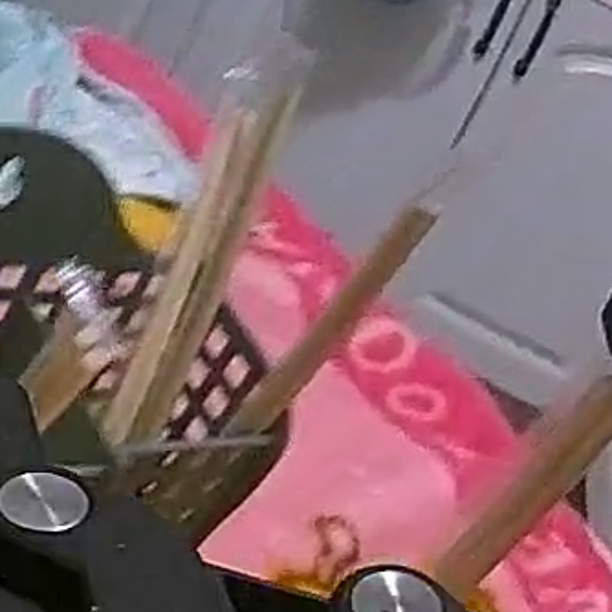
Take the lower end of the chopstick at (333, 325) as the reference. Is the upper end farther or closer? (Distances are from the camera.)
closer
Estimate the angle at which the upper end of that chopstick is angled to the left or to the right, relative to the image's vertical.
39° right
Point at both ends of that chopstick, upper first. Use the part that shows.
(427, 204) and (233, 441)
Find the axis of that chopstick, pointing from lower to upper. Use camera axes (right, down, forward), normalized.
[0.59, -0.73, -0.34]
